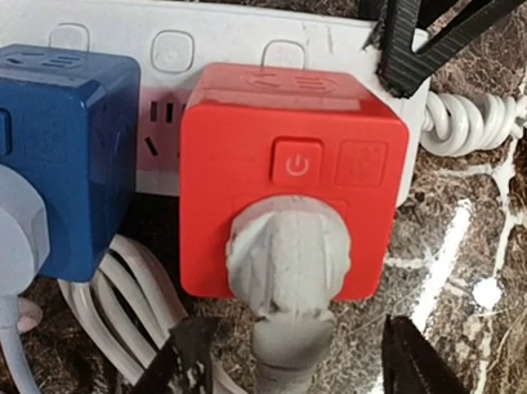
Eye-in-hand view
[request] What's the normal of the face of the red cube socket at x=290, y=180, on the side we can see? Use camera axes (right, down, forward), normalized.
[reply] [0.04, 0.41, -0.91]
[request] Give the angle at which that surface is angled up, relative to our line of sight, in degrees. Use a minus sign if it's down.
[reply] -23
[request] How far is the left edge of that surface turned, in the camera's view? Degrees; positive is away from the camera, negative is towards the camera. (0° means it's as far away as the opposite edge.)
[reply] -6
